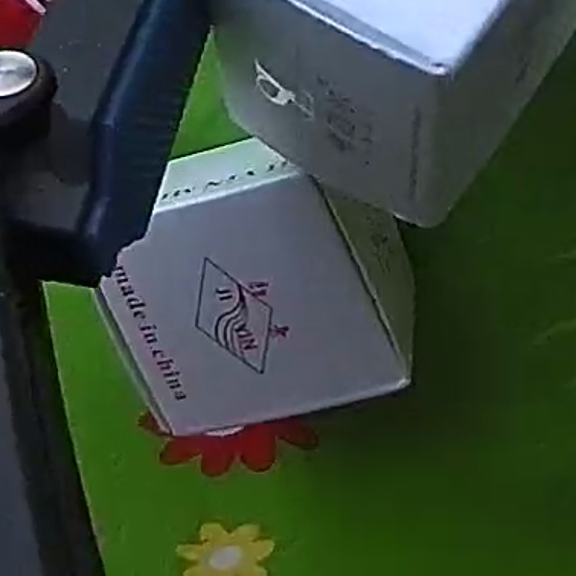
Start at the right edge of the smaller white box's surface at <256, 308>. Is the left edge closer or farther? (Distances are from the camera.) farther
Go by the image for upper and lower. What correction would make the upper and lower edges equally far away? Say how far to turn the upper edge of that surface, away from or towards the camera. turn it away from the camera by 24°
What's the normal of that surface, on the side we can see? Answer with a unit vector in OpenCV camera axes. x=-0.13, y=0.39, z=-0.91
